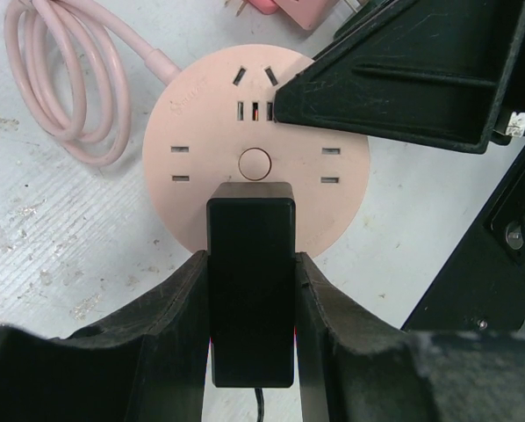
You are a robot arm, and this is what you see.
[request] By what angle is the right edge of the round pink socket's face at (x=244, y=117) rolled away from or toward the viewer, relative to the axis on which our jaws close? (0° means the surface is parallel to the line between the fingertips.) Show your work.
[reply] Normal (right, down, forward): [-0.04, 0.18, -0.98]
Line between the fingertips: [1.00, 0.01, -0.02]
Result: toward the viewer by 1 degree
